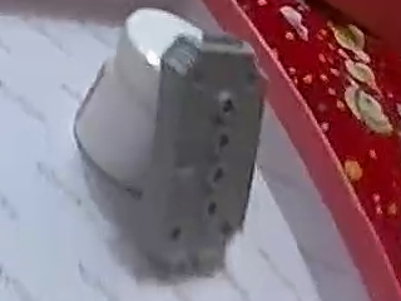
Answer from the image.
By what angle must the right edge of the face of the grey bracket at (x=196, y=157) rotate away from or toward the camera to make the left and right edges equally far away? Turn it toward the camera by 43 deg
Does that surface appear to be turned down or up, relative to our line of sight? Down
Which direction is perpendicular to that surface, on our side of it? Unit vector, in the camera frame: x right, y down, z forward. [0.67, 0.26, -0.70]
